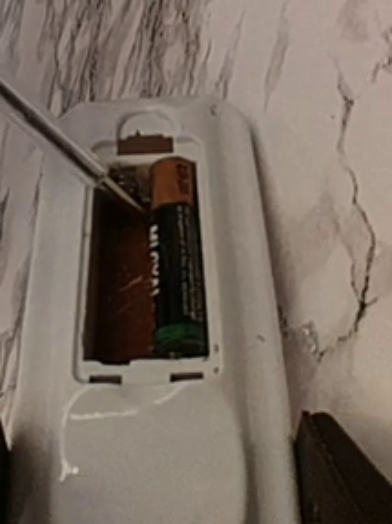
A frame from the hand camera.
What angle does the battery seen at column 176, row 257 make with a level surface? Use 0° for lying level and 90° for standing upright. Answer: 6°
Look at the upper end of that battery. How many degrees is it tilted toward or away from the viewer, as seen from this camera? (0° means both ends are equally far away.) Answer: away by 34°
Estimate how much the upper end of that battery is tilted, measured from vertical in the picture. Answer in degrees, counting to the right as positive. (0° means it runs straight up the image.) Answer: -3
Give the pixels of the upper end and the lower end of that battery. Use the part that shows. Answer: column 171, row 157 and column 181, row 358
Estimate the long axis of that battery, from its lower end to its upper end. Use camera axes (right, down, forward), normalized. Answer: (-0.06, -0.84, 0.54)
